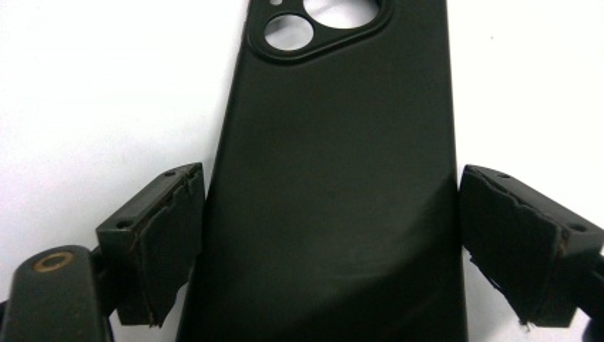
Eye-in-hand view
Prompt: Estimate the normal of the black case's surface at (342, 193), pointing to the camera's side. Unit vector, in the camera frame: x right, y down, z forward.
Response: [-0.04, -0.30, -0.95]

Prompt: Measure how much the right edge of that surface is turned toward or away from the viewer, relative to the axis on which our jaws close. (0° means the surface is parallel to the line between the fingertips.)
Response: 2° toward

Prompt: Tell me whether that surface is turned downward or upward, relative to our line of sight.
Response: up

